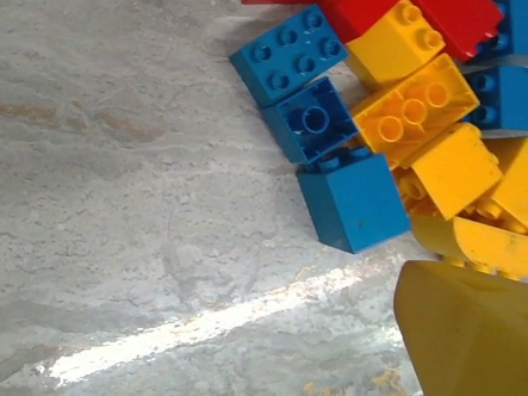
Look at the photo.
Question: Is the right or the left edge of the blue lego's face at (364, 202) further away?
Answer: Right

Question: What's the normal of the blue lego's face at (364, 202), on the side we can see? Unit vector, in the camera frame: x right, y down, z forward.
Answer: [0.32, 0.09, -0.94]

